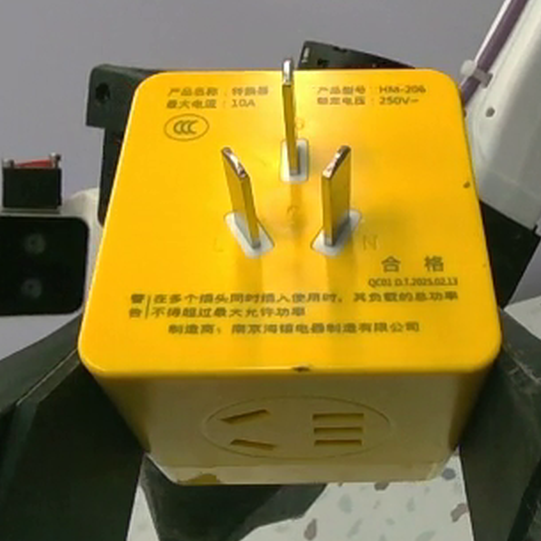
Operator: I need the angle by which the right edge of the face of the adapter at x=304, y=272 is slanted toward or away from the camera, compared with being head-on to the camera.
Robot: toward by 3 deg
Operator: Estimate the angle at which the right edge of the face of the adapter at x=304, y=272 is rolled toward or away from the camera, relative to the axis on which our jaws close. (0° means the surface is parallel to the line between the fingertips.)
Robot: toward by 1 deg
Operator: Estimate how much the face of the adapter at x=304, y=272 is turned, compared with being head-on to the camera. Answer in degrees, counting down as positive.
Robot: -30
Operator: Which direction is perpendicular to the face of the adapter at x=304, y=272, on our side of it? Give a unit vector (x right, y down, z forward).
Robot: x=-0.08, y=-0.51, z=-0.86
